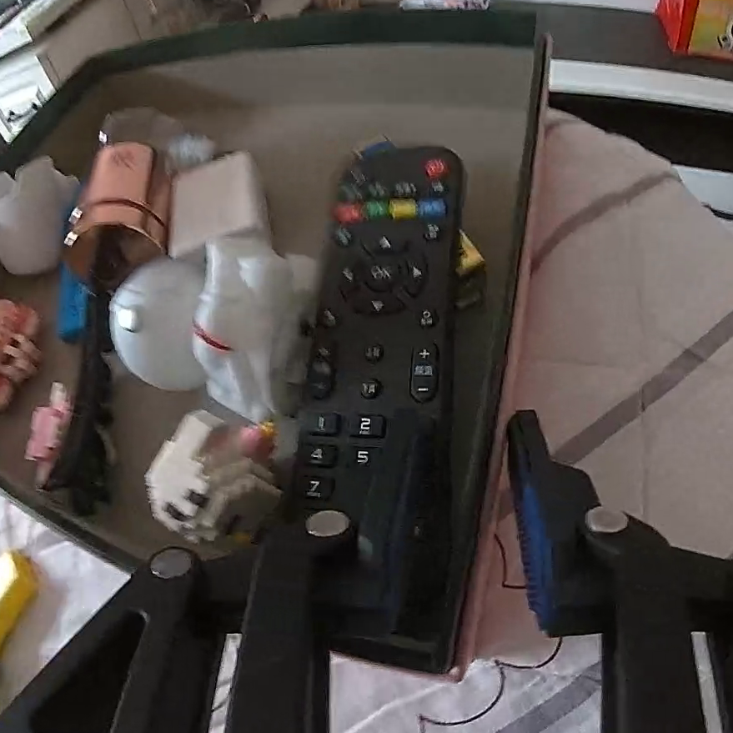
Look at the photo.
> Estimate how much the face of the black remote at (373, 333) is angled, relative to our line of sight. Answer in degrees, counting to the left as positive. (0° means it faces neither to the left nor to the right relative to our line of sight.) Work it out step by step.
Normal (right, down, forward): (-0.30, -0.35, -0.89)
Result: 19
